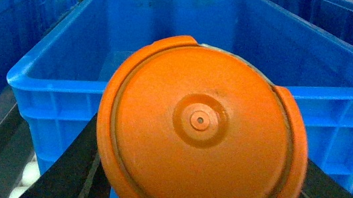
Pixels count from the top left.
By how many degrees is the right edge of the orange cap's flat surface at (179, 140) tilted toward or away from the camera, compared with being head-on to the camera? Away by 5°.
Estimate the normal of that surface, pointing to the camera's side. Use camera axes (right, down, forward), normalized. (0.08, -0.02, -1.00)
